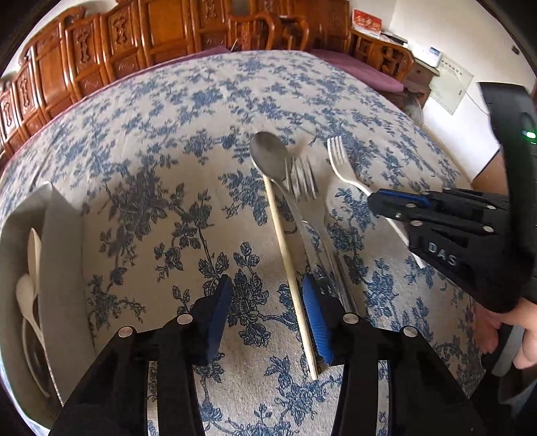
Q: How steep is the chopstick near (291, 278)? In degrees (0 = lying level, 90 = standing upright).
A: 0°
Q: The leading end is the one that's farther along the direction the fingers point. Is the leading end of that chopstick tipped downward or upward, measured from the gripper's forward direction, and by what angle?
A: up by 47°
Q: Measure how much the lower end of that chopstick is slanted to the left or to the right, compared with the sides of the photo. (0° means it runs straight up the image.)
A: right by 14°
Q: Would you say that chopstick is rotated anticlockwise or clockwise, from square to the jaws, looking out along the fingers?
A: anticlockwise
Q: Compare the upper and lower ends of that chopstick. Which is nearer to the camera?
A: lower
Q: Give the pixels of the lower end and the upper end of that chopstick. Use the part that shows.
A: (315, 379) and (265, 175)
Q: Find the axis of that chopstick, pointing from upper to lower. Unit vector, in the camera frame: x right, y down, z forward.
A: (0.20, 0.85, -0.49)
